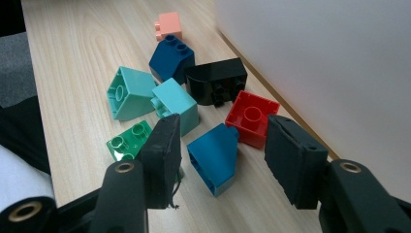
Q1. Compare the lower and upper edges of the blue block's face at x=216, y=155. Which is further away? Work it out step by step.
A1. Normal (right, down, forward): [-0.03, -0.51, -0.86]
Result: Upper.

